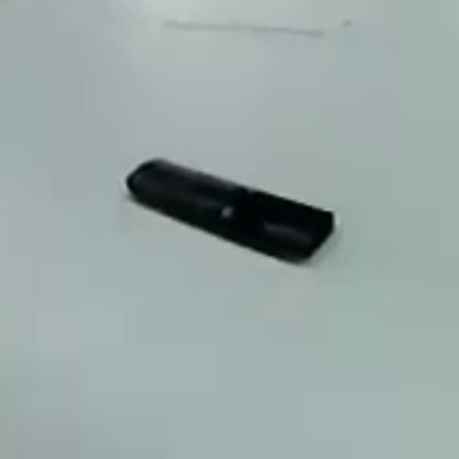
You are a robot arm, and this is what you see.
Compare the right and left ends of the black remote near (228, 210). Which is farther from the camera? left
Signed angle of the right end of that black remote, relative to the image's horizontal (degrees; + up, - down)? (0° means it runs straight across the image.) -19
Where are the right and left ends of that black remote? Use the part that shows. (329, 242) and (129, 173)
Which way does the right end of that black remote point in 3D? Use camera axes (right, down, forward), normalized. x=0.79, y=0.29, z=-0.54
